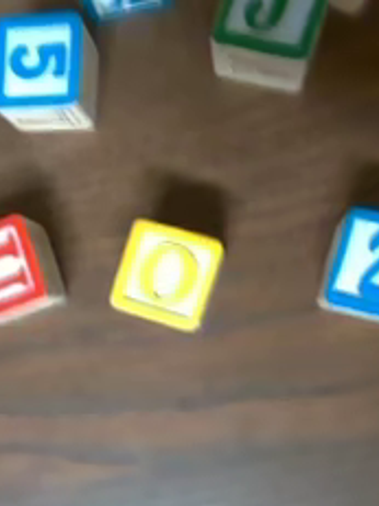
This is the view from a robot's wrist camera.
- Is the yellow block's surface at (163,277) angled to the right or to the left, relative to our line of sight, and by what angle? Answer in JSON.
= {"direction": "left", "degrees": 7}
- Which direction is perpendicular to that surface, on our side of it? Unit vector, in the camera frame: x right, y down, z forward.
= (-0.09, -0.09, -0.99)
